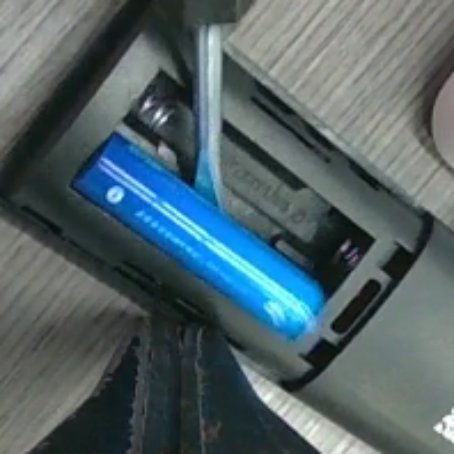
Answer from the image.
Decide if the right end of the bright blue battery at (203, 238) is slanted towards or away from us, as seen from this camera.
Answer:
Away.
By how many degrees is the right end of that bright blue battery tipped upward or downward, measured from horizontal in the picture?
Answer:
36° down.
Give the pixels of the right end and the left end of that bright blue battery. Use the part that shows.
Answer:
(315, 319) and (92, 157)
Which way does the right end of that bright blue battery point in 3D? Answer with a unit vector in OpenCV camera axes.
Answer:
x=0.75, y=0.56, z=0.35
